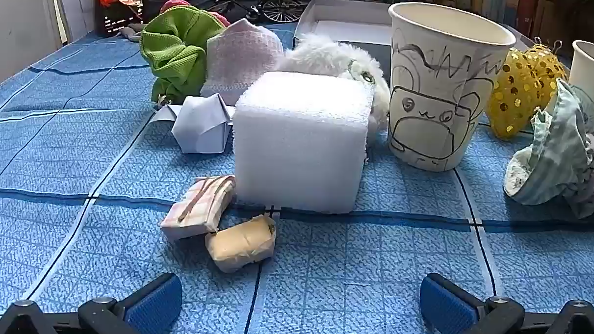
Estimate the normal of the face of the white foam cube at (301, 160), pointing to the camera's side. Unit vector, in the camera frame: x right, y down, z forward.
[-0.20, 0.55, -0.81]

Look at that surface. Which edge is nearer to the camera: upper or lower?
The upper edge.

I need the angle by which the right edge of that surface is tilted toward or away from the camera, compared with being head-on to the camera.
Toward the camera by 13°.

